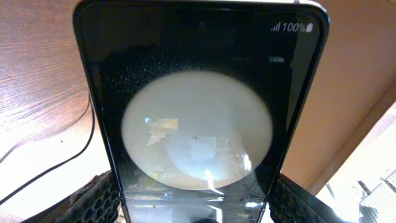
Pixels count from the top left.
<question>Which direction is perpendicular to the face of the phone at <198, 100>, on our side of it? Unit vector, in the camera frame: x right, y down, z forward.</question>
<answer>[-0.01, 0.47, -0.88]</answer>
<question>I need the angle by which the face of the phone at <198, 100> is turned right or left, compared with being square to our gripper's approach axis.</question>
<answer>0 degrees</answer>
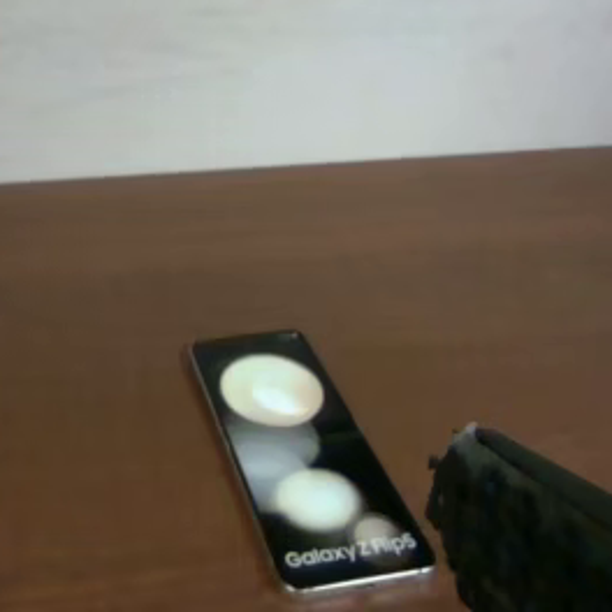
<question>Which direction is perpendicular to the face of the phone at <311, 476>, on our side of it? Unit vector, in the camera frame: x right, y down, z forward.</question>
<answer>[0.11, -0.81, -0.58]</answer>
